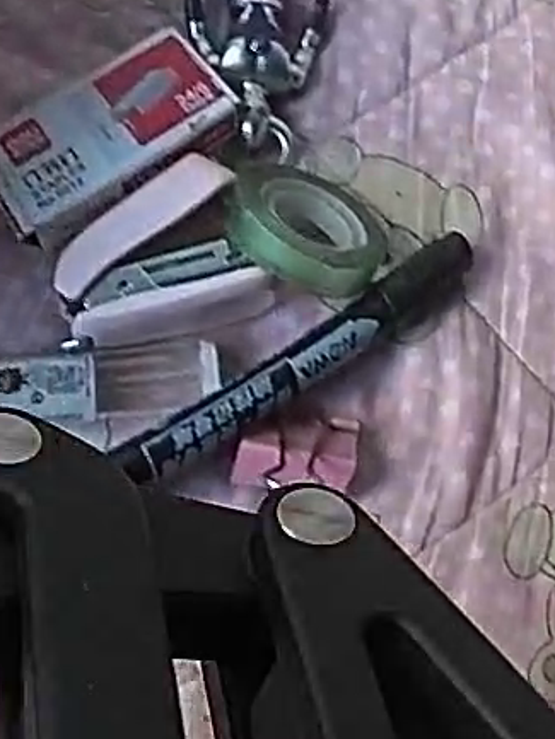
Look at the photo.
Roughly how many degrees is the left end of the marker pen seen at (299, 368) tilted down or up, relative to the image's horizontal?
Down by 33 degrees
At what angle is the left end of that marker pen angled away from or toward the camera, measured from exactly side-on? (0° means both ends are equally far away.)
Toward by 22 degrees
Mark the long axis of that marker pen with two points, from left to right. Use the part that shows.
(118, 476) and (471, 245)
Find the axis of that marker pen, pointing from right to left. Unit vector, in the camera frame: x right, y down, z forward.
x=-0.81, y=0.48, z=-0.35
